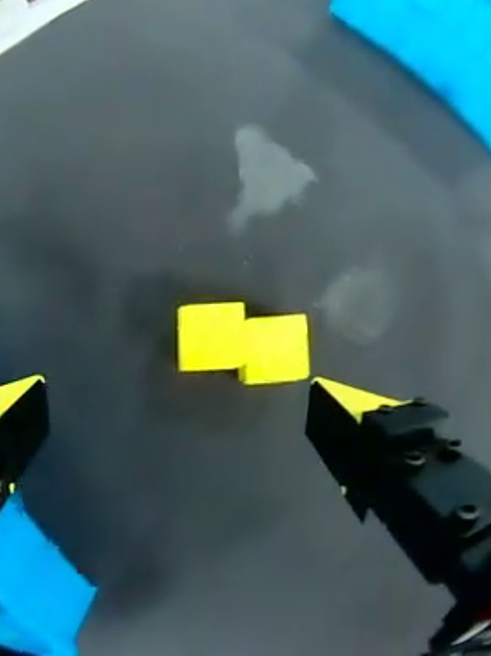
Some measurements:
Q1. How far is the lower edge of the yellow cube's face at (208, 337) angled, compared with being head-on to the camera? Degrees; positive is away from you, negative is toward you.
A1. -3

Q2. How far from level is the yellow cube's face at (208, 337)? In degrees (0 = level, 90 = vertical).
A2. 1°

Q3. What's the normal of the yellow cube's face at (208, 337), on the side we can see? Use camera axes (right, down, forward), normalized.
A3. x=0.15, y=-0.09, z=-0.98

